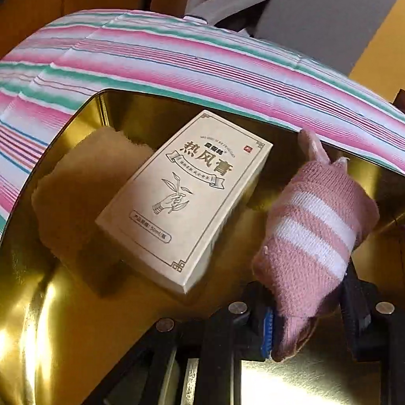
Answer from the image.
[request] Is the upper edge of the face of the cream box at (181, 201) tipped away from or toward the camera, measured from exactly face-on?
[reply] away from the camera
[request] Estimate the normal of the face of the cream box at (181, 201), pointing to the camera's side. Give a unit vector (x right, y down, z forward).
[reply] [0.06, -0.51, -0.86]
